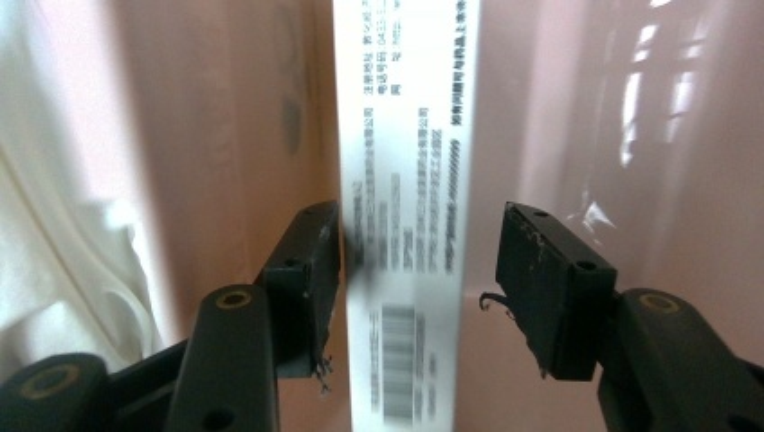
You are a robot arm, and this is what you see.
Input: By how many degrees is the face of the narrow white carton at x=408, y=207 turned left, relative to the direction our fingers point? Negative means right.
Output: 7
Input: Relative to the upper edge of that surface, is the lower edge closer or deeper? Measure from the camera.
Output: Deeper.
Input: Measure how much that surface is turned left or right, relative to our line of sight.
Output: Left by 3 deg.
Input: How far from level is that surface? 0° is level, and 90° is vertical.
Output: 5 deg.
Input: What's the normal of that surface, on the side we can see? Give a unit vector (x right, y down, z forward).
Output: x=-0.12, y=0.28, z=-0.95
